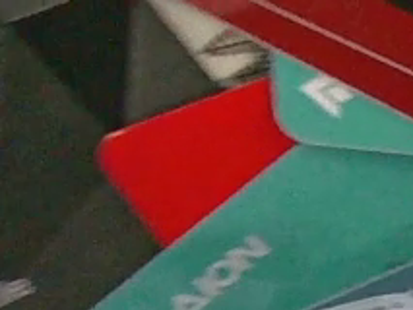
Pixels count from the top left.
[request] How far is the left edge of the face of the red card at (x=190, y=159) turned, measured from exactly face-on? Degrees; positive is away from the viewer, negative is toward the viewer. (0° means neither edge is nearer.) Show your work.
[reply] Normal (right, down, forward): [-0.10, -0.26, -0.96]
Result: 7
